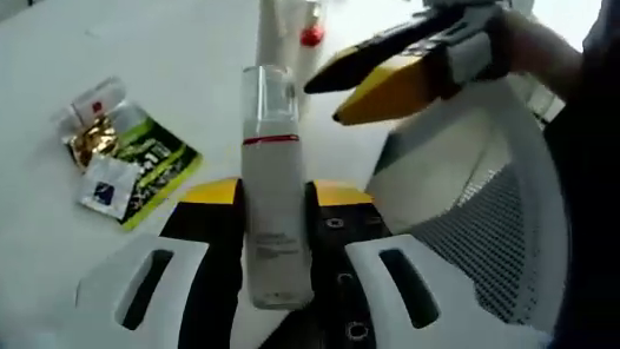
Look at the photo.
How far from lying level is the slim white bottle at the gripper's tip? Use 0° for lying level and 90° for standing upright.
24 deg
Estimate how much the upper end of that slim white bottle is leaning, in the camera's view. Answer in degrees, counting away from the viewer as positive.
5
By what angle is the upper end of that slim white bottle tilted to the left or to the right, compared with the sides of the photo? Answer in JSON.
{"direction": "left", "degrees": 2}
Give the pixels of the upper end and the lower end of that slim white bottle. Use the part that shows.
(270, 65) and (278, 310)
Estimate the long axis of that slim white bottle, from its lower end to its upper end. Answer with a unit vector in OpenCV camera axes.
x=-0.08, y=-0.99, z=0.12
